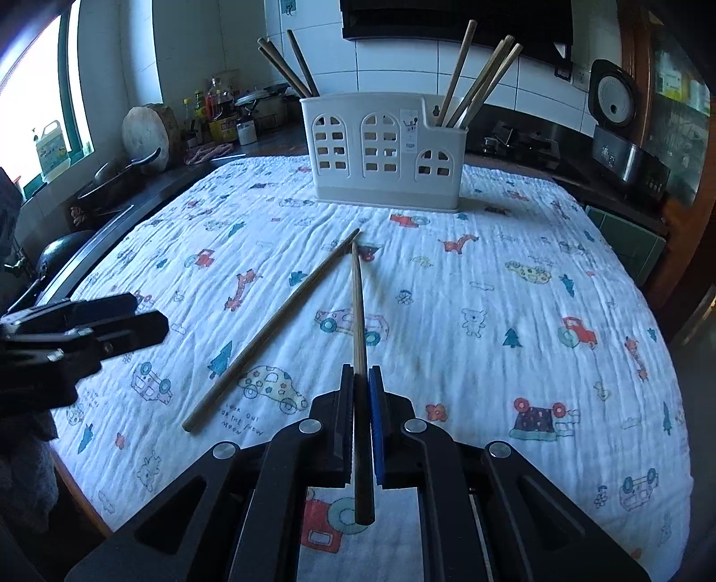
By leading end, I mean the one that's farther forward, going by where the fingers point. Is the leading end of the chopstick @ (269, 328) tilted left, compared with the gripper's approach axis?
No.

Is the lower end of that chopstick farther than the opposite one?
No.

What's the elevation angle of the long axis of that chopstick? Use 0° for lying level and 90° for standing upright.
1 deg.

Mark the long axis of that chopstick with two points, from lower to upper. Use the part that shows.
(185, 431) and (360, 230)

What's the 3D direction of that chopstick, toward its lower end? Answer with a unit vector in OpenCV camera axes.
[-0.47, 0.63, -0.62]

